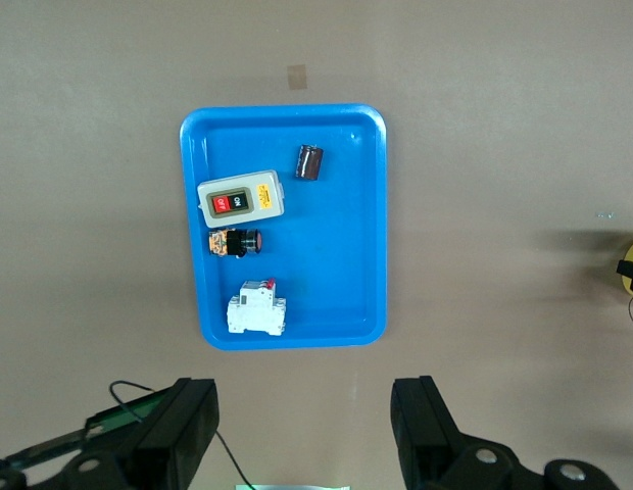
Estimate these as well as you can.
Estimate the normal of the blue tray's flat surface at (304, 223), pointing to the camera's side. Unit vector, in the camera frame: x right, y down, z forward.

[-0.01, 0.22, -0.98]

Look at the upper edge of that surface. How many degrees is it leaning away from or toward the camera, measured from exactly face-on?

toward the camera by 10 deg

